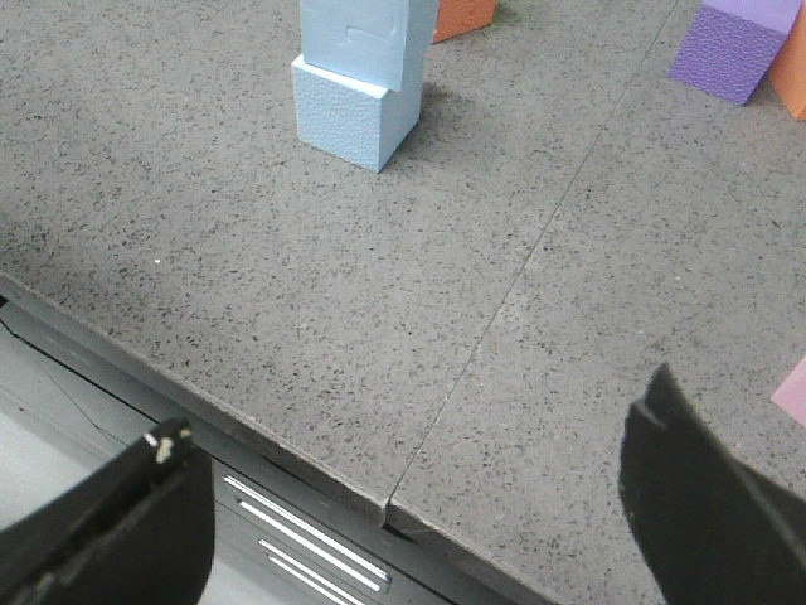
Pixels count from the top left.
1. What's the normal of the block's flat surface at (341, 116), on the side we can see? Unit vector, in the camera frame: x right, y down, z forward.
[-0.46, 0.72, -0.53]
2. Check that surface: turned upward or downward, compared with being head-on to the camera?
down
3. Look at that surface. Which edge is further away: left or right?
left
